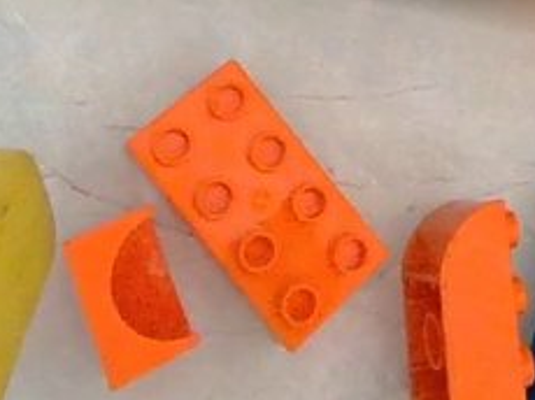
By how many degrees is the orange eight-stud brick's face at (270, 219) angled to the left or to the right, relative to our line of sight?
Right by 9°.

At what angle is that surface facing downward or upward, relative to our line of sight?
Down by 1°.

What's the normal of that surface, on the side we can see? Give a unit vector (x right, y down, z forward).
[0.16, 0.00, -0.99]

